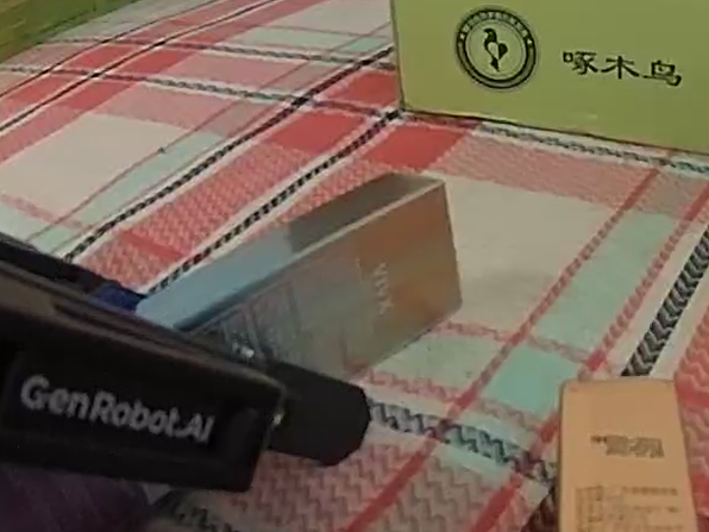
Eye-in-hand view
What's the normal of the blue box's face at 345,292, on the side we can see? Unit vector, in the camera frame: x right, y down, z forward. x=0.65, y=0.24, z=-0.72
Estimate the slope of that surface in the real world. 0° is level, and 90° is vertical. 85 degrees
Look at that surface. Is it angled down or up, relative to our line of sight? Down
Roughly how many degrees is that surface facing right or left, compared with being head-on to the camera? Right by 42 degrees
